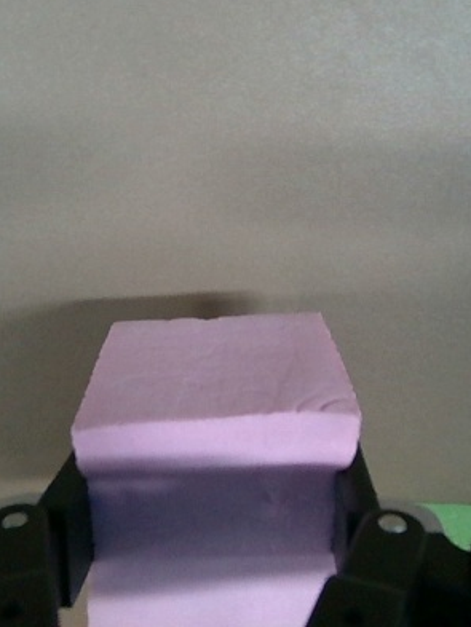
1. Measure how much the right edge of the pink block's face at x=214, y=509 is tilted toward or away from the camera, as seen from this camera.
3° away from the camera
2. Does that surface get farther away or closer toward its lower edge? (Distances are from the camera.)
farther away
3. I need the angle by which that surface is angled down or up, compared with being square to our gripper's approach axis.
13° down
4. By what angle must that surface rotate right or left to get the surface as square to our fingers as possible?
turn it 6° left
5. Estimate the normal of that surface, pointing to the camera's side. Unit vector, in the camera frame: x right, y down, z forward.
(0.07, 0.40, -0.92)
